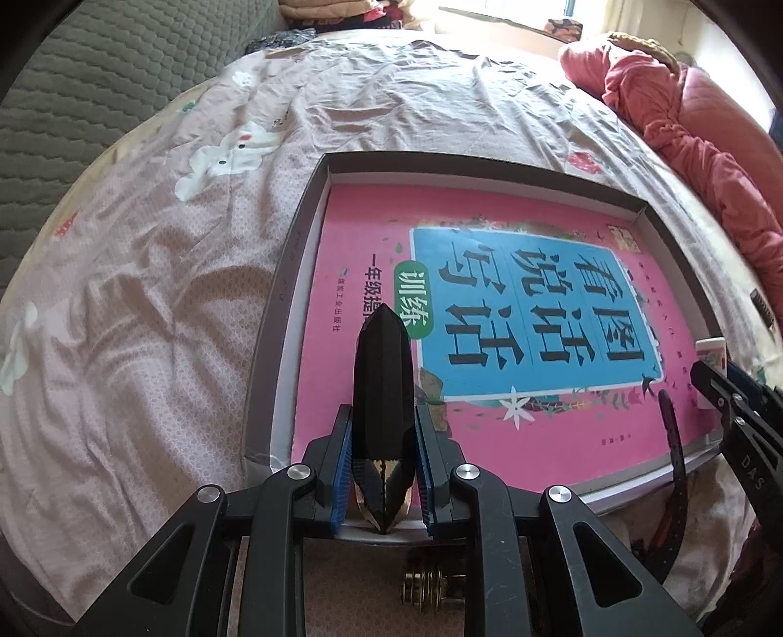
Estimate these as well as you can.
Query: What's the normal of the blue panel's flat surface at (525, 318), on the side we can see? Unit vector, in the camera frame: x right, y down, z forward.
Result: (0.02, -0.53, -0.85)
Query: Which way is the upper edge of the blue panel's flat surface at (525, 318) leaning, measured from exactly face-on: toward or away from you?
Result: away
